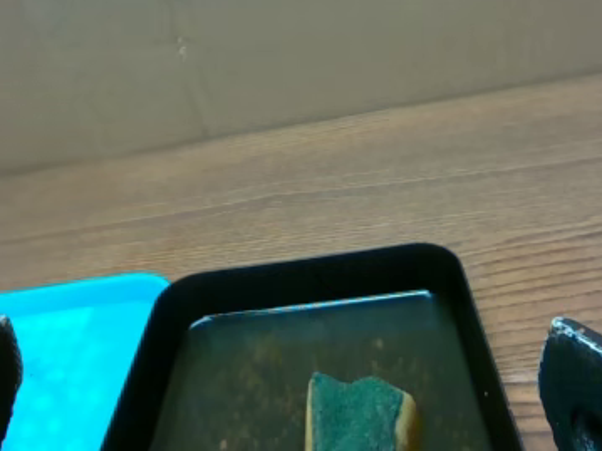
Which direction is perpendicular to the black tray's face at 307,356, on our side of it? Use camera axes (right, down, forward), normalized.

[-0.20, -0.80, -0.57]

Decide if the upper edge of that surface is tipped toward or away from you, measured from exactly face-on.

Away

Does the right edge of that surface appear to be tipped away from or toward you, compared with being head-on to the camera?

Toward

